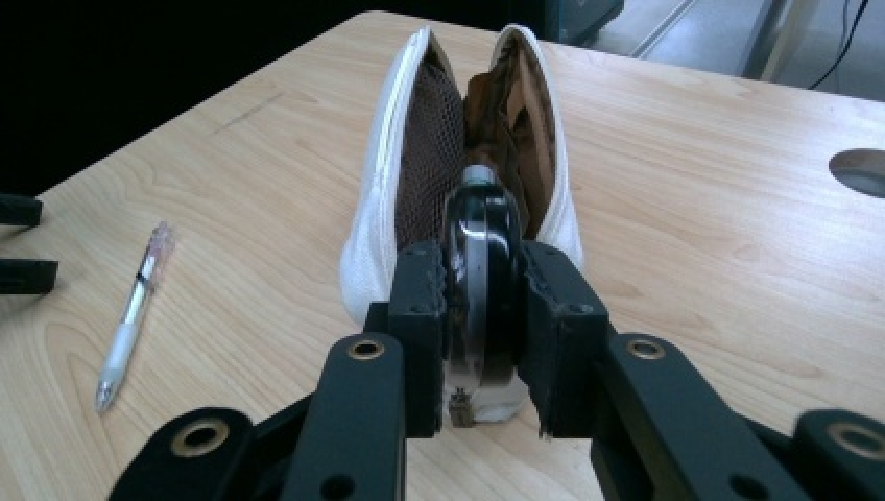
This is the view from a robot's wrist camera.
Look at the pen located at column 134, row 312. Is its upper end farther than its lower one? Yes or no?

yes

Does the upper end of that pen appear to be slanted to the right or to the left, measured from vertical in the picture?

to the right

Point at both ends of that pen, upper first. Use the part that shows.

column 167, row 223 and column 97, row 412

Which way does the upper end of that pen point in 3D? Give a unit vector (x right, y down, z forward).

(-0.17, -0.71, 0.69)

